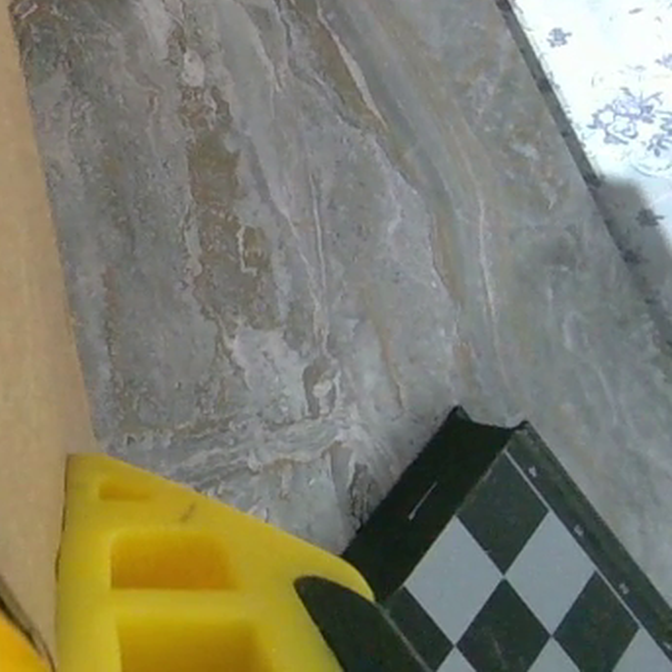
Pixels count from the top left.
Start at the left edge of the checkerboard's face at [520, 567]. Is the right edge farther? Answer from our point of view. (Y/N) Y
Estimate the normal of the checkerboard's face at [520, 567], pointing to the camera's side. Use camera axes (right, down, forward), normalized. x=0.60, y=0.07, z=-0.79
